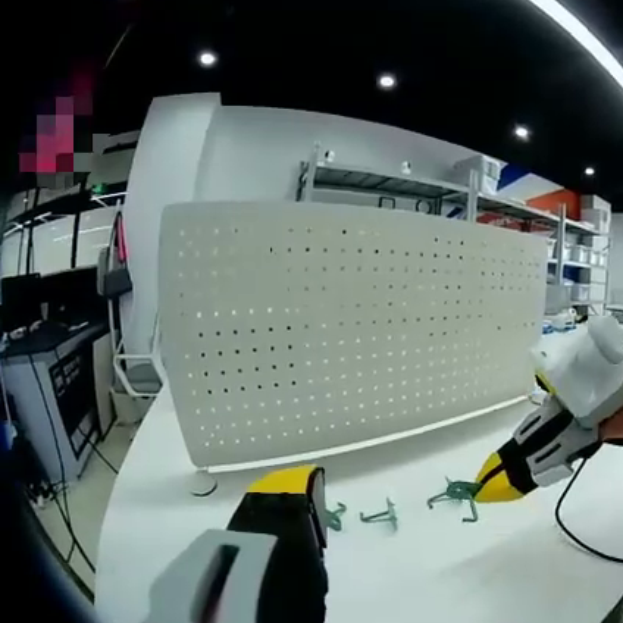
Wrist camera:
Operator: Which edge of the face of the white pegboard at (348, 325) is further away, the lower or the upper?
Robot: the lower edge
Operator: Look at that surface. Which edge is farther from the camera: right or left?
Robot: the right edge
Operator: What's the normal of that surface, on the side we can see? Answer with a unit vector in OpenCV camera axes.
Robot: (0.17, 0.13, -0.98)
